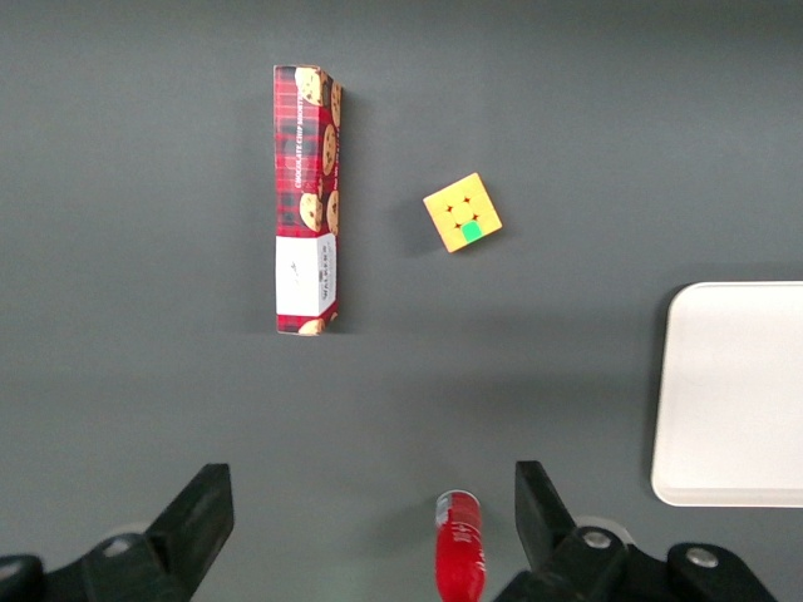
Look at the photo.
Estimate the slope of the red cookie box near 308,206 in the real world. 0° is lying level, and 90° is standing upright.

1 deg.

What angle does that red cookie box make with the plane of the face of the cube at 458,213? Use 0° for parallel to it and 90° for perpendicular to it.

2 deg.

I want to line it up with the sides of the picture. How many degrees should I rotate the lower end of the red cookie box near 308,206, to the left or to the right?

Turn it 2 deg right.

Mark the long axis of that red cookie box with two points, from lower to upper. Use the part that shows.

304,334 and 312,66

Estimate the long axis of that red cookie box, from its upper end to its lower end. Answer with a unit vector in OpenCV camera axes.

[-0.07, 0.98, 0.18]

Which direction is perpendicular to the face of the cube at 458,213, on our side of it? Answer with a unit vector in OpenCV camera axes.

[-0.15, 0.20, -0.97]

